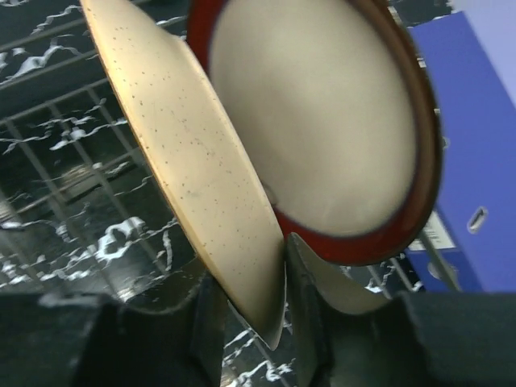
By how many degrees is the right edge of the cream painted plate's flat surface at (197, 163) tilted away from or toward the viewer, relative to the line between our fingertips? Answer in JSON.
{"direction": "away", "degrees": 51}
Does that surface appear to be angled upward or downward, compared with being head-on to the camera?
Up
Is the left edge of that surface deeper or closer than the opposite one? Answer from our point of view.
Closer
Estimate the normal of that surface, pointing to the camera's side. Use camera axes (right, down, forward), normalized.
[0.77, -0.21, -0.60]
